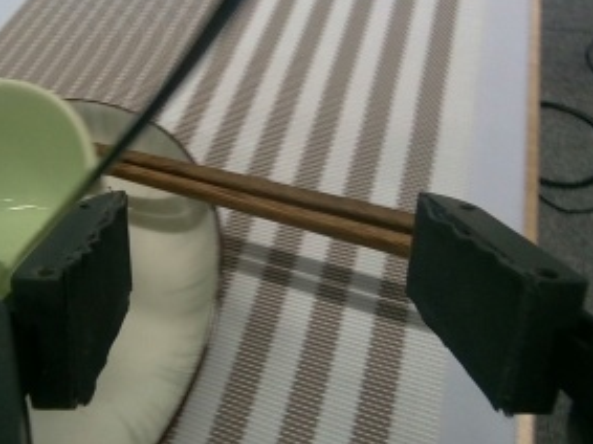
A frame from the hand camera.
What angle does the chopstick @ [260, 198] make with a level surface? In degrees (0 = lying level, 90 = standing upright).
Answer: 0°
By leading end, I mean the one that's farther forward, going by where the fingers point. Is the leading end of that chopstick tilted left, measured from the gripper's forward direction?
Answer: yep
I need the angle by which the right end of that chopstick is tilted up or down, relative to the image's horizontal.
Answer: 14° down
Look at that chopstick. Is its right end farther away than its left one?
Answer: nope
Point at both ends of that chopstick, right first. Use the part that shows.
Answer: [413, 237] and [114, 162]
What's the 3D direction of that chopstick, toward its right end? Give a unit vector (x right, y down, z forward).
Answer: [0.95, 0.25, -0.17]
